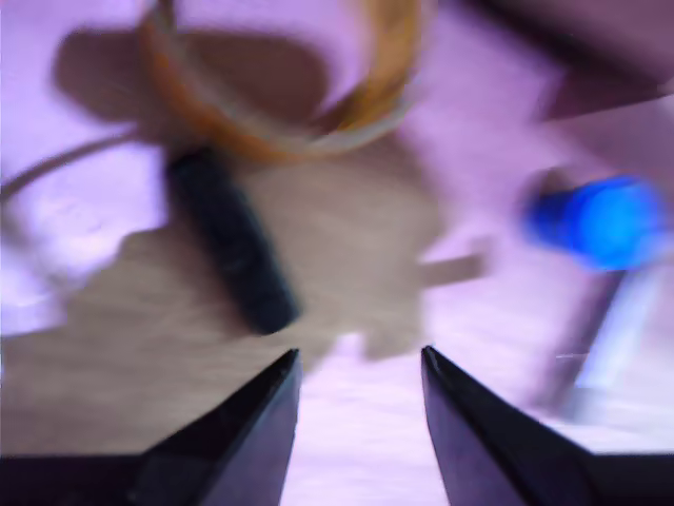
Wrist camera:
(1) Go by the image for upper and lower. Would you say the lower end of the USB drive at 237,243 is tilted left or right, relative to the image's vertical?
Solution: Right.
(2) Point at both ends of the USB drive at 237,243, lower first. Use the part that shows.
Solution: 280,330 and 191,152
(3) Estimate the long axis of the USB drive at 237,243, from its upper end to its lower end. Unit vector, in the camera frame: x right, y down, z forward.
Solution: x=0.41, y=0.90, z=0.17
